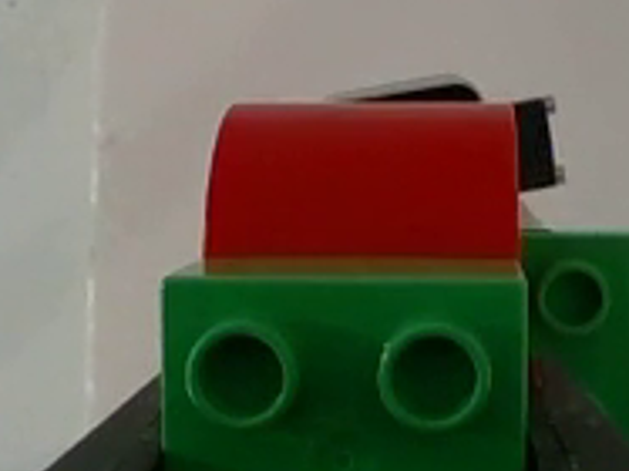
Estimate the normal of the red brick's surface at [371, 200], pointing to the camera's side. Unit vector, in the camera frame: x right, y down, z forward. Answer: x=-0.07, y=-0.32, z=-0.94
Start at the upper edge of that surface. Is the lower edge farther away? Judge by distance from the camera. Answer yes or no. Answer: No.
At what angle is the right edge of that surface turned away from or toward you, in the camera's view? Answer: 2° toward.
